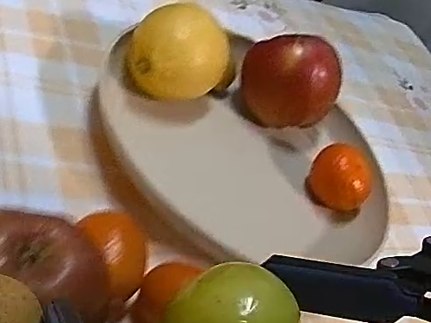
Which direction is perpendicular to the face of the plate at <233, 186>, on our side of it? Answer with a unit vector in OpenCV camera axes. [0.49, -0.63, -0.61]
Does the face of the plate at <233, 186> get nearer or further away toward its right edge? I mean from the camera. Further away.
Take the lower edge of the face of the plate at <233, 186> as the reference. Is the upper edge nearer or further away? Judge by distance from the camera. Further away.
